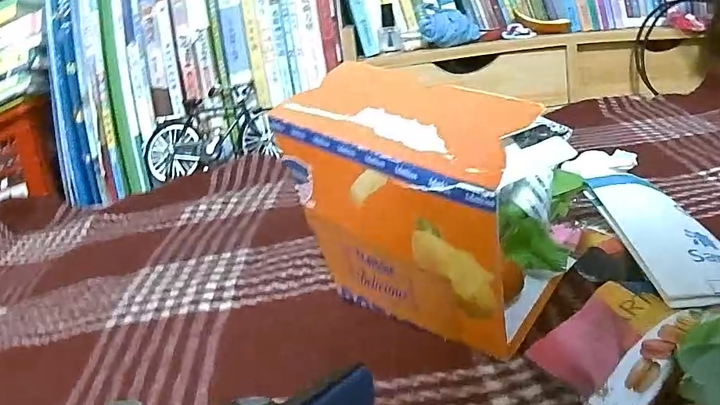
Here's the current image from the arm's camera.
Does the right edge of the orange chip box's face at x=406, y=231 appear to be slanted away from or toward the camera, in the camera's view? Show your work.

Normal (right, down, forward): [-0.71, 0.45, -0.54]
Result: toward the camera

